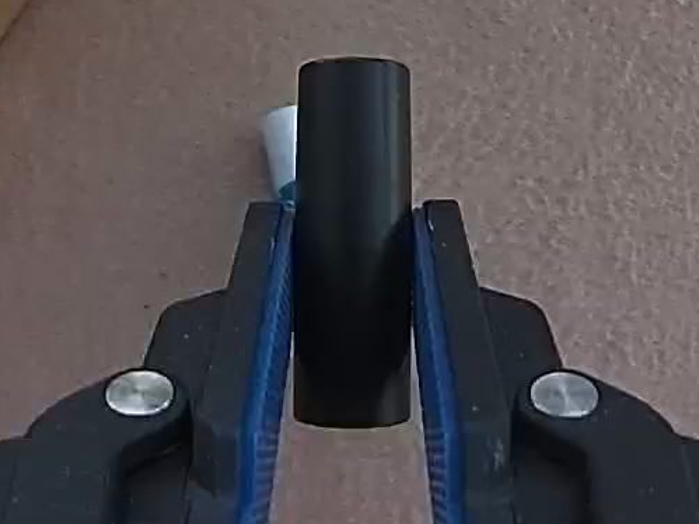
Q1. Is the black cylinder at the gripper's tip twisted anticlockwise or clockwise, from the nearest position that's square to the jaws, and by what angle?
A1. Clockwise by 2°.

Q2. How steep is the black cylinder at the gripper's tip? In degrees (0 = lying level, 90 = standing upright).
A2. 13°.

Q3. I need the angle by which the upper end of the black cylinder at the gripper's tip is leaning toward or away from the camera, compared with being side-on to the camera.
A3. Toward by 3°.

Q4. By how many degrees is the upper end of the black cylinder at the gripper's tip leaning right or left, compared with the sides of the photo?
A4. Right by 1°.

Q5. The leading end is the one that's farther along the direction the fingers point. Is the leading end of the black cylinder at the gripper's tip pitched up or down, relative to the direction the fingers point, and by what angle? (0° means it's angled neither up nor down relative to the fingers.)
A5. Up by 62°.

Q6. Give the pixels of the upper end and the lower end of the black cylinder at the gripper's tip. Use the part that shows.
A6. (356,59) and (346,428)

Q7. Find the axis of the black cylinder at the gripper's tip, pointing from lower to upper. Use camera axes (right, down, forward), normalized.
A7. [0.03, -1.00, -0.07]

